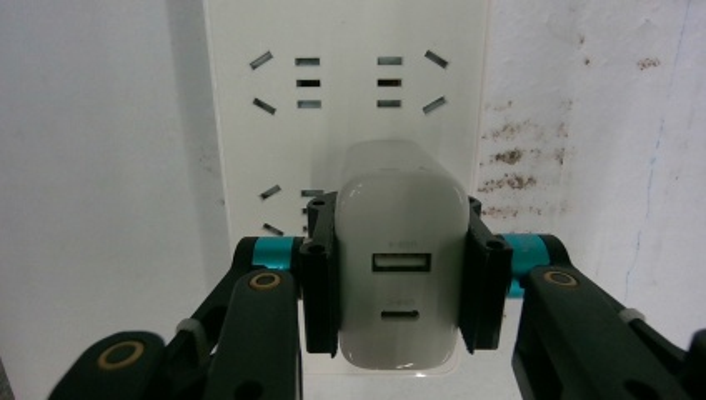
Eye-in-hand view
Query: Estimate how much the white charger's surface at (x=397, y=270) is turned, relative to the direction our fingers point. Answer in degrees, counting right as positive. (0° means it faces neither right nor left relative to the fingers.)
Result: 0
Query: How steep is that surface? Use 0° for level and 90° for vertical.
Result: 2 degrees
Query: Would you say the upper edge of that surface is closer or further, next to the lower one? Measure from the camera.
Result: closer
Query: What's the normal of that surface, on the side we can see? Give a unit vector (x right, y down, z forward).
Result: (0.00, 0.24, -0.97)
